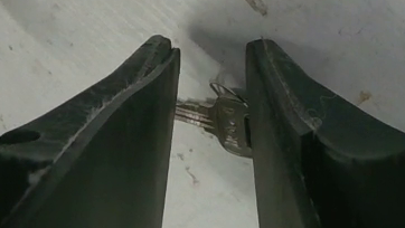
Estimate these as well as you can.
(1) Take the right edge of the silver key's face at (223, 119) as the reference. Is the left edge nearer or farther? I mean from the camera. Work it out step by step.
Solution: Normal (right, down, forward): (-0.49, 0.50, -0.71)
Result: Farther
